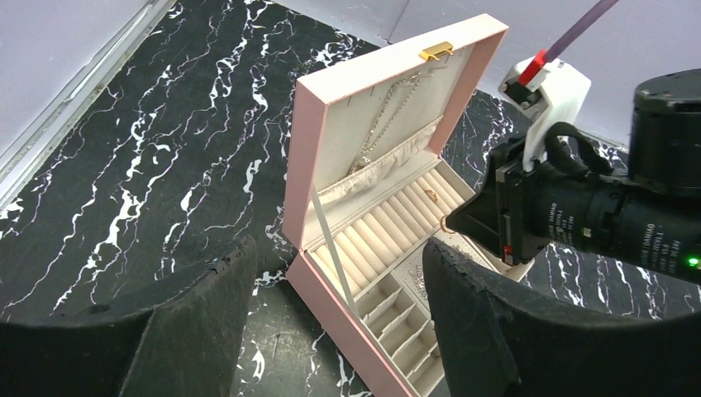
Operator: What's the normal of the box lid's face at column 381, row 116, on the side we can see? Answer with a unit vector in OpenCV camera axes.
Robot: (0.68, 0.65, -0.33)
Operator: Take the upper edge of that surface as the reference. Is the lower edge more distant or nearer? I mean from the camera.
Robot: More distant.
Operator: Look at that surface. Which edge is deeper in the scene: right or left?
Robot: Right.
